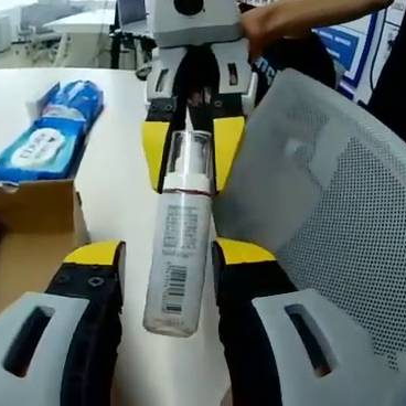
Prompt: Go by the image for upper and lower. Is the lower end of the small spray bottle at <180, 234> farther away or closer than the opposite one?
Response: Closer

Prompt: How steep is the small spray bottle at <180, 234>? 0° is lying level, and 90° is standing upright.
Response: 26°

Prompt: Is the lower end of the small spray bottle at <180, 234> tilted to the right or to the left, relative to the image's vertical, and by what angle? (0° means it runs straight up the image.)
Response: Left by 7°

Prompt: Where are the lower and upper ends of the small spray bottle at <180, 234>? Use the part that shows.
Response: <166, 335> and <191, 130>

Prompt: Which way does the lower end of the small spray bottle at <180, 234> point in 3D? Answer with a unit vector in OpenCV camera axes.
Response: [-0.07, 0.96, -0.27]

